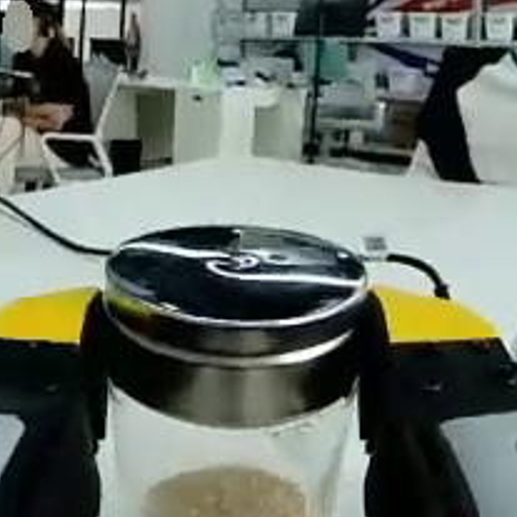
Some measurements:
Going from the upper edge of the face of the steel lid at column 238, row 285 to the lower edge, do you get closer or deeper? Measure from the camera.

closer

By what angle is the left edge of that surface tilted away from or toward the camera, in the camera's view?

8° toward

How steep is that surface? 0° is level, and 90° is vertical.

8°

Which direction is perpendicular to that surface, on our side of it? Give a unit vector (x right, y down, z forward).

[0.08, -0.88, -0.48]

